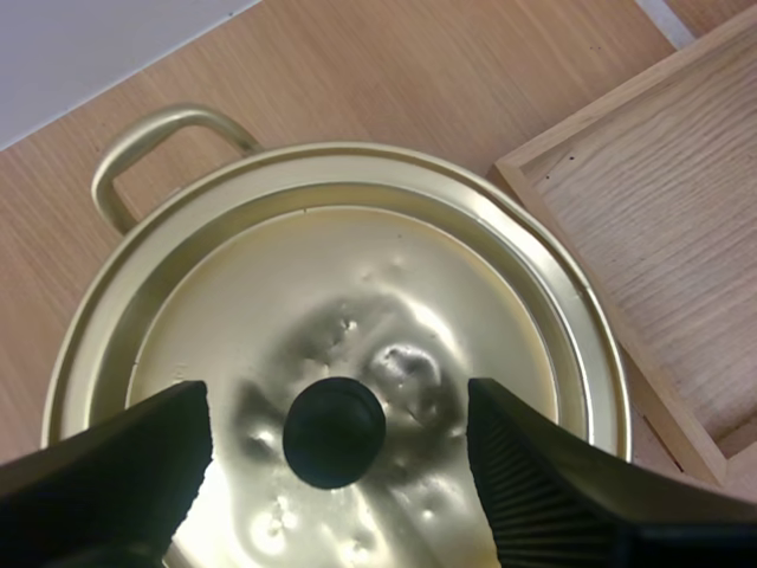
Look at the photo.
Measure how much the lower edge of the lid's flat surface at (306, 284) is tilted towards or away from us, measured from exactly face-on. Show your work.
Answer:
Normal (right, down, forward): (-0.01, -0.22, -0.98)
Result: Towards us by 13°
